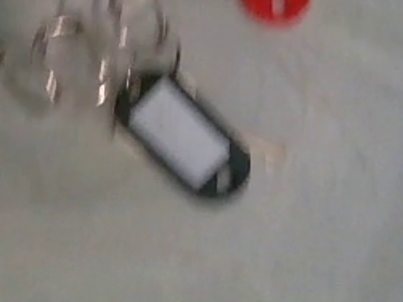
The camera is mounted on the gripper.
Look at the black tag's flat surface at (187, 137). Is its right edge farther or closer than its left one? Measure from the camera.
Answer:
farther
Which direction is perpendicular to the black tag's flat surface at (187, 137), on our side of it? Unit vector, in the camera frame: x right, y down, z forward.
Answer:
x=0.34, y=0.26, z=-0.90
